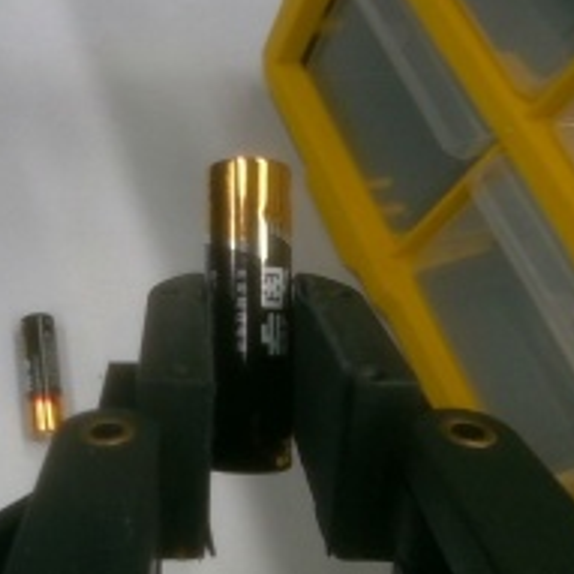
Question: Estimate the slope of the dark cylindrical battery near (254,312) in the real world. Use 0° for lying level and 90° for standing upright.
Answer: 24°

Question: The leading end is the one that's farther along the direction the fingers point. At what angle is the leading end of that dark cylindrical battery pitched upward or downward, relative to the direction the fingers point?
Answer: 70° up

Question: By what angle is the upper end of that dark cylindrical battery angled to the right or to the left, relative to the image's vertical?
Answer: 0°

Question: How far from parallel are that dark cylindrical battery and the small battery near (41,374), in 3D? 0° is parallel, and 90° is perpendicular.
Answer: 22°

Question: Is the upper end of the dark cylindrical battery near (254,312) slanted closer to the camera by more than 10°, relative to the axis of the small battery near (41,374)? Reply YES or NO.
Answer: YES

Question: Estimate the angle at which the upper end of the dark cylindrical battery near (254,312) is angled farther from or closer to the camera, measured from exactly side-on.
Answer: 0°

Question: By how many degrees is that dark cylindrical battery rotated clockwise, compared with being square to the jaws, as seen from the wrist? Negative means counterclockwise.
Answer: -1

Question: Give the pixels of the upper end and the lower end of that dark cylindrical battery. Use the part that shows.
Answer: (253,157) and (255,470)

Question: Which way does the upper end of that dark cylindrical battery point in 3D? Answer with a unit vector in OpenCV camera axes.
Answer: (-0.01, -1.00, 0.04)

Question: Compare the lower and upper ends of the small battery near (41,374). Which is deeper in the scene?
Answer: upper

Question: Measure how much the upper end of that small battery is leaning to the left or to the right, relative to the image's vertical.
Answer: 4° left

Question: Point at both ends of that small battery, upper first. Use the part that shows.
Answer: (37,313) and (46,437)

